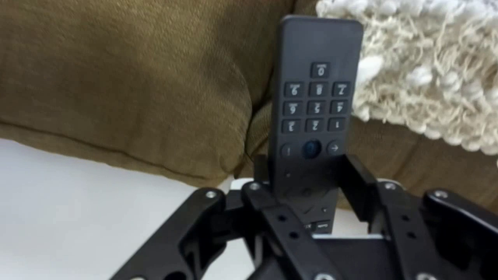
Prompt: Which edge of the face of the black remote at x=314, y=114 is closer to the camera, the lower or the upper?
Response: upper

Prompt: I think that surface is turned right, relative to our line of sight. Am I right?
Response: yes

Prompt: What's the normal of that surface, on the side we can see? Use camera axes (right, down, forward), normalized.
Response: x=0.23, y=0.28, z=-0.93

